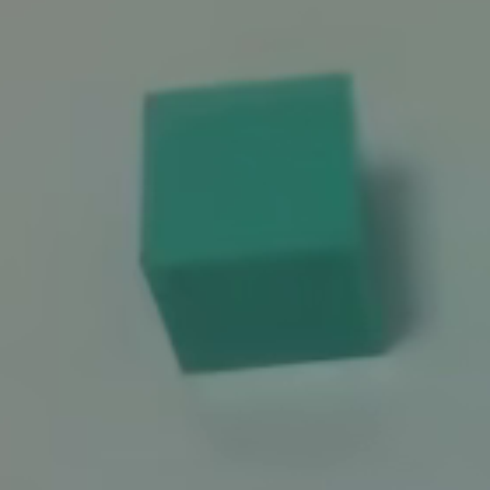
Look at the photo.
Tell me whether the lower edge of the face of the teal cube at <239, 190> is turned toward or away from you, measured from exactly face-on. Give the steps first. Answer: Normal (right, down, forward): x=-0.17, y=-0.53, z=-0.83
Result: toward me
